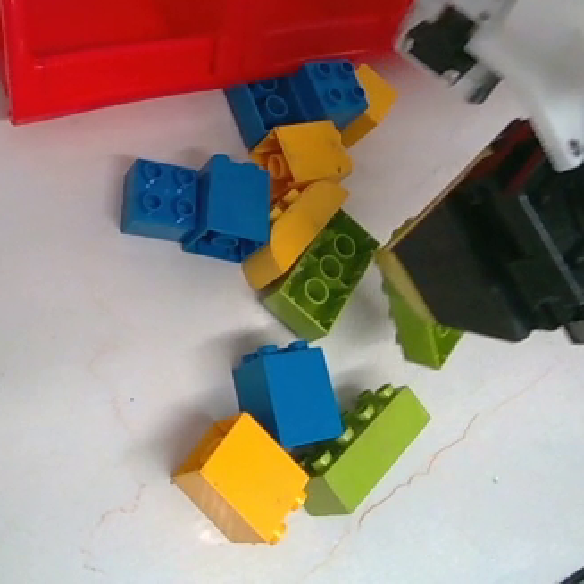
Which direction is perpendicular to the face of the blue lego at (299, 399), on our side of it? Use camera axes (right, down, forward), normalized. (0.48, -0.27, -0.83)
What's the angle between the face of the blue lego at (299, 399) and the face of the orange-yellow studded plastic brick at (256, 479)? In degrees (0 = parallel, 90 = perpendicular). 3°
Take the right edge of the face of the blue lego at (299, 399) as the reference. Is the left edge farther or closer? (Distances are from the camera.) Closer
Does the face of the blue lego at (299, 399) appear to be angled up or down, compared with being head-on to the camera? Up
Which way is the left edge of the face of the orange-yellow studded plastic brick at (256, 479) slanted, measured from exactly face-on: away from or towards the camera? Towards
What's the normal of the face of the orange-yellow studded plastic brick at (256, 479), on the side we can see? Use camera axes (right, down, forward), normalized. (0.45, -0.25, -0.86)
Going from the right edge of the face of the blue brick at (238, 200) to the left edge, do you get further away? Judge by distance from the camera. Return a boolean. False
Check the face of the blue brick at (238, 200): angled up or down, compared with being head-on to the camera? Up
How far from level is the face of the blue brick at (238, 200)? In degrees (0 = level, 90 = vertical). 1°
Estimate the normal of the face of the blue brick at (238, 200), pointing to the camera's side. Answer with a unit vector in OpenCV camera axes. (0.49, -0.27, -0.83)
